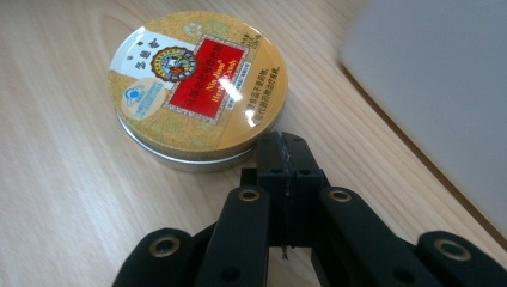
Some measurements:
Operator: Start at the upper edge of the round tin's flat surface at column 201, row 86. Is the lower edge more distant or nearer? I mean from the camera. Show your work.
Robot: Normal (right, down, forward): [0.08, -0.34, -0.94]
Result: nearer
